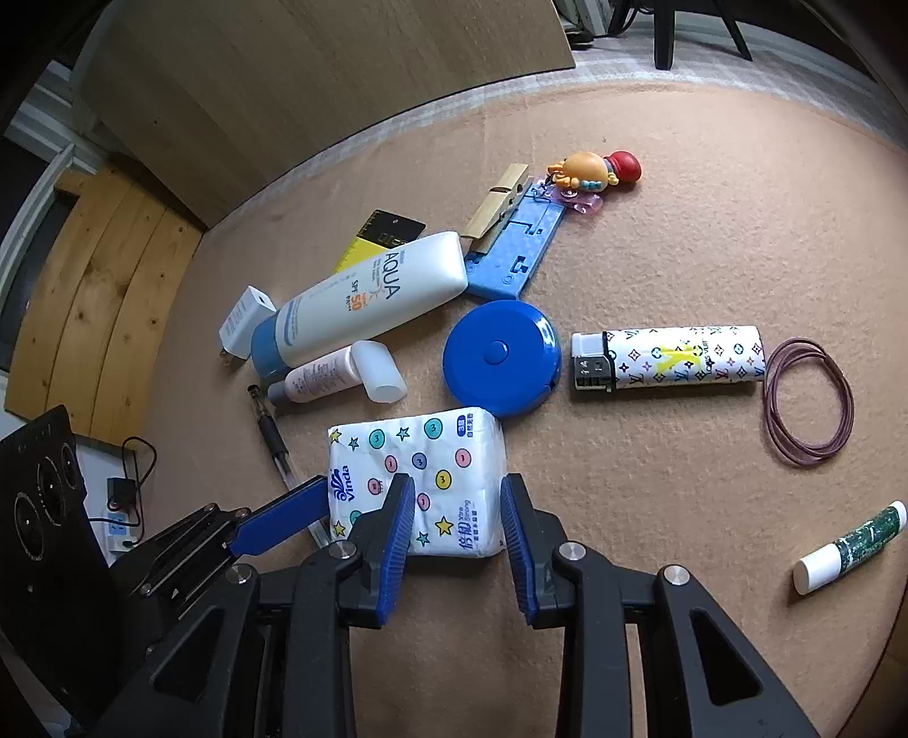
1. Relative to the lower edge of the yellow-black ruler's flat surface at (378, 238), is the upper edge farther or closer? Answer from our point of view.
Farther.
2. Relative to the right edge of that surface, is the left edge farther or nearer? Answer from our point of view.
Farther.
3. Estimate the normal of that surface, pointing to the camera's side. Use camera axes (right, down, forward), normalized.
(-0.37, -0.25, -0.89)
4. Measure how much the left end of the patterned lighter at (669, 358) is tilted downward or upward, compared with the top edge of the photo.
Down by 3°.
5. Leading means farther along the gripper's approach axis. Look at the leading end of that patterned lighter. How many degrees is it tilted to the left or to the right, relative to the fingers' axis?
Left by 66°.
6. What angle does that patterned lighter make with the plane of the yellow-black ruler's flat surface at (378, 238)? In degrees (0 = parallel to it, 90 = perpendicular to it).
3°.
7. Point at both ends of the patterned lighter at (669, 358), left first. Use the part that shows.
(570, 364) and (766, 355)
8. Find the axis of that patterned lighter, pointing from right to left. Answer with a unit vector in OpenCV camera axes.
(-0.90, 0.07, 0.42)
